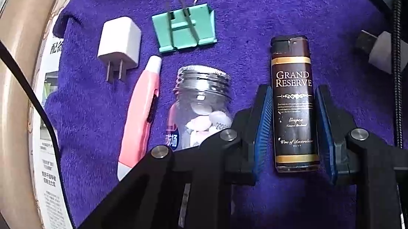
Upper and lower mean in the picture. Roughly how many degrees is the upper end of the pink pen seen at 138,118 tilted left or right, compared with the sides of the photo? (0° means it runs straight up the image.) 14° right
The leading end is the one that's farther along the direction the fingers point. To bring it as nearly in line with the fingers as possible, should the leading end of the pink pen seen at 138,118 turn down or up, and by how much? turn it 43° down
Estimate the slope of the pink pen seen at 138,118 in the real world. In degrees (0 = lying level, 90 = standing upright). 0°
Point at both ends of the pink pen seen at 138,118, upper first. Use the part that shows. 157,56 and 126,182
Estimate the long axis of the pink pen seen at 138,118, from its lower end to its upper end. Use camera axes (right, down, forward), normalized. (0.24, -0.96, 0.12)
